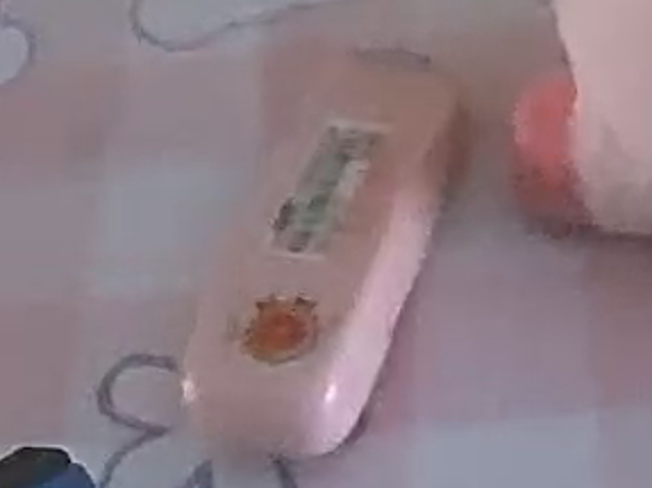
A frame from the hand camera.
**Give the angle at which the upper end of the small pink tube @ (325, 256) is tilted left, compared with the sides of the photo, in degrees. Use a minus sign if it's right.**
-23

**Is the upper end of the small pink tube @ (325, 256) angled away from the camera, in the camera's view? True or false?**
True.

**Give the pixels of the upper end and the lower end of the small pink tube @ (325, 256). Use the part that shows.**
(412, 56) and (239, 458)

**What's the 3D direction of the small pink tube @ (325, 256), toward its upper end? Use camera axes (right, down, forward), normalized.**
x=0.32, y=-0.73, z=0.60

